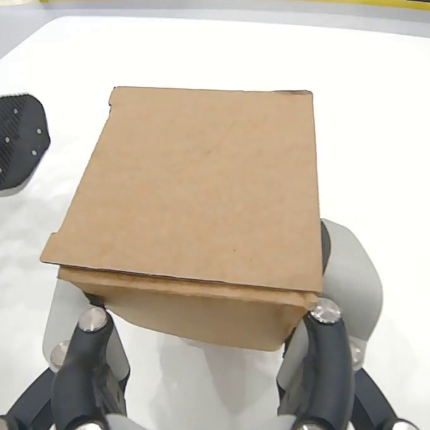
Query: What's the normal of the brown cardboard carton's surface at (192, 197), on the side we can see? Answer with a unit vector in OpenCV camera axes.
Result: (-0.05, -0.48, -0.87)
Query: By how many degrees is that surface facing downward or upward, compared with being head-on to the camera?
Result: Up by 32°
